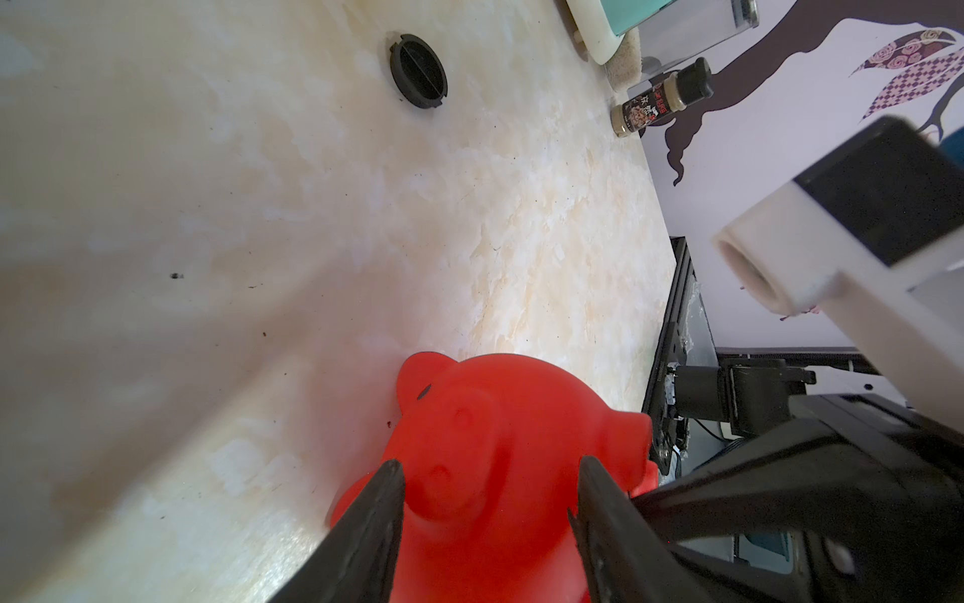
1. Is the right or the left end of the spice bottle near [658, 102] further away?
Left
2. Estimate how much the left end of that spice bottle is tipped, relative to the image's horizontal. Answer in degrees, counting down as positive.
29
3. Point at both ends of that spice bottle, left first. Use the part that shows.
[612, 127] and [711, 72]
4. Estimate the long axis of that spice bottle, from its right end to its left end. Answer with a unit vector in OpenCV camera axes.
[-0.66, 0.15, 0.74]
